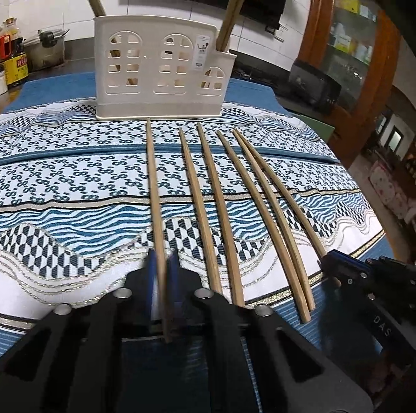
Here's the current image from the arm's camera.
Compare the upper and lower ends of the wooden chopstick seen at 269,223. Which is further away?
The upper end.
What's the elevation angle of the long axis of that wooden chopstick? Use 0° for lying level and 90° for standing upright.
0 degrees.
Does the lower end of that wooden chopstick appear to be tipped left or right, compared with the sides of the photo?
Right.
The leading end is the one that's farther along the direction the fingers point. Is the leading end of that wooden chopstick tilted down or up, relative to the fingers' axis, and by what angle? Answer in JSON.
{"direction": "up", "degrees": 39}
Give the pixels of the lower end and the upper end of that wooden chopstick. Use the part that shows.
306,322 and 216,131
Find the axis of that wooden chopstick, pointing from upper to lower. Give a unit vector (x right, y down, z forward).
(0.30, 0.80, -0.52)
